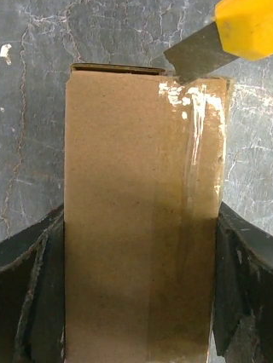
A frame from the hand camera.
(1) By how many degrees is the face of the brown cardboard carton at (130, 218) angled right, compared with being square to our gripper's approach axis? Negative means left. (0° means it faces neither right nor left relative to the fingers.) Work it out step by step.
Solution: Normal (right, down, forward): [0.03, 0.18, -0.98]
Fingers: [0.01, -0.80, 0.59]
Result: 4
